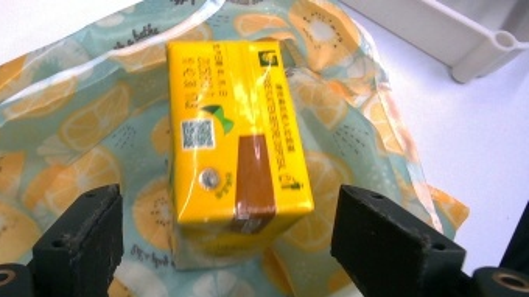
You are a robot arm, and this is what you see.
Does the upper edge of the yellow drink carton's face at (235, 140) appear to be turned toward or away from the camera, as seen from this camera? away
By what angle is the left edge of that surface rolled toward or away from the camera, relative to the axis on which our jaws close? 5 degrees toward
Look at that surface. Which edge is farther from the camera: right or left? right
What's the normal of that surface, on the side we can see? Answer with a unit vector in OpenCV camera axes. [0.25, -0.42, -0.87]
